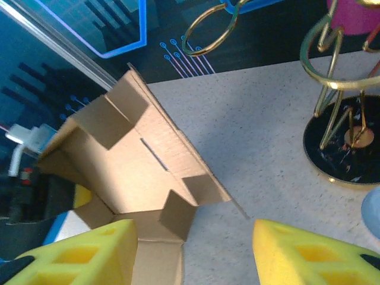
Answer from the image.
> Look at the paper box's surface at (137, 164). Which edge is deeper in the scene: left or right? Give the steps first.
Normal (right, down, forward): [-0.47, 0.58, -0.67]
Result: The left edge
